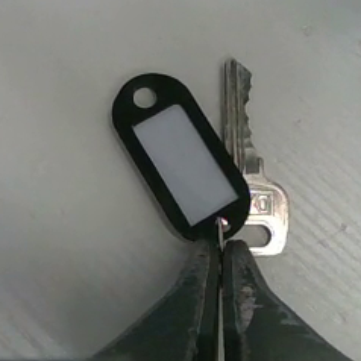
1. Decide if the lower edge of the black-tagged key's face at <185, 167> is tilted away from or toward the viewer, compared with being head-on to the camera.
Toward the viewer.
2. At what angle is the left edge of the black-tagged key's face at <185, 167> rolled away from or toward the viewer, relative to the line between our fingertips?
5° toward the viewer.
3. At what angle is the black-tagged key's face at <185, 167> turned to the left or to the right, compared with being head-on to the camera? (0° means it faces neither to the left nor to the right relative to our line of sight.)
0°.
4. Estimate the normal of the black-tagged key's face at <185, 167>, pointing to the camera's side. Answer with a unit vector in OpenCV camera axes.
(0.00, -0.18, -0.98)
